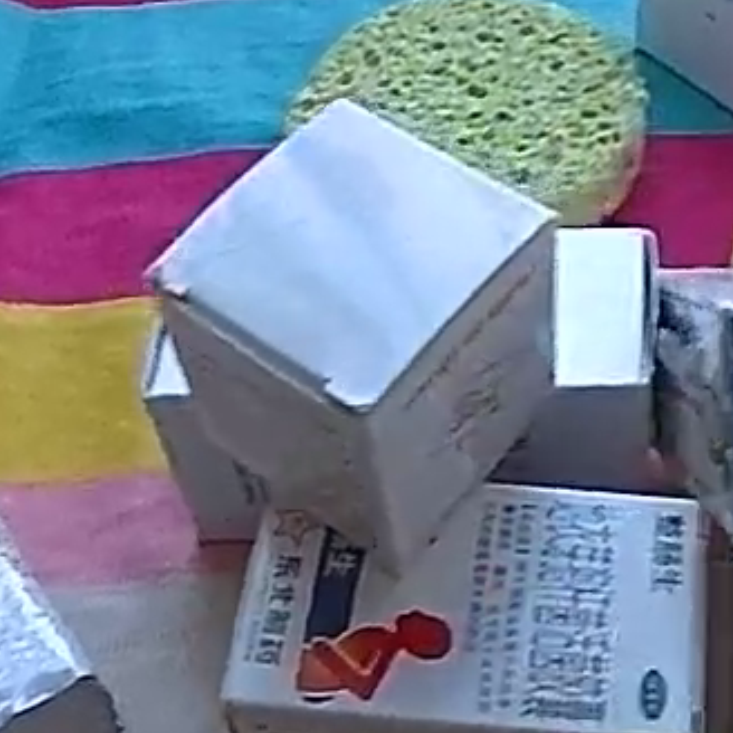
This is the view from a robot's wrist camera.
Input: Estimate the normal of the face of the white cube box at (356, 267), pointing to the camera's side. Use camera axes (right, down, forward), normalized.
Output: [-0.13, -0.59, -0.80]
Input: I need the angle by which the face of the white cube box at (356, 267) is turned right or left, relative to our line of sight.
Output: 10° left.
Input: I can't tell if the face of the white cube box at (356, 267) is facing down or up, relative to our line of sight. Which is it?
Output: Up.
